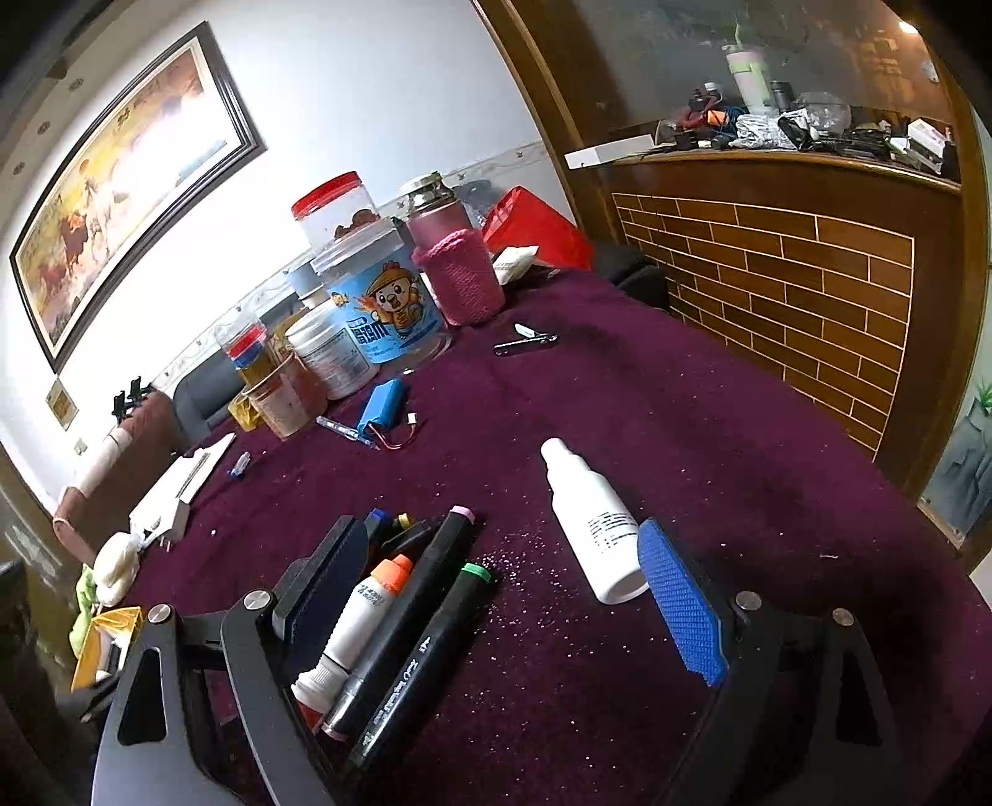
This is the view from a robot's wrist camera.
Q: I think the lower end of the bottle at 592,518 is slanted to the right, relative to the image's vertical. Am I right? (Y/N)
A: Y
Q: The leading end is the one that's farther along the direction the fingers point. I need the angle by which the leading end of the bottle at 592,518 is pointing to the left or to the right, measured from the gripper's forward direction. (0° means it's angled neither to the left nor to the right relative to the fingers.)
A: left by 9°
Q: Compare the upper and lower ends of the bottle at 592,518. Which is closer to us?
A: lower
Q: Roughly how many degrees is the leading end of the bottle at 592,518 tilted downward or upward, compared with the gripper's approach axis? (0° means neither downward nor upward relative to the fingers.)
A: up by 15°
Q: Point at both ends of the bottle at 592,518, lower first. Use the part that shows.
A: 630,599 and 552,438
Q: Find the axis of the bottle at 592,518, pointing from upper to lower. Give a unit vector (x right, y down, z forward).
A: x=0.14, y=0.45, z=-0.88
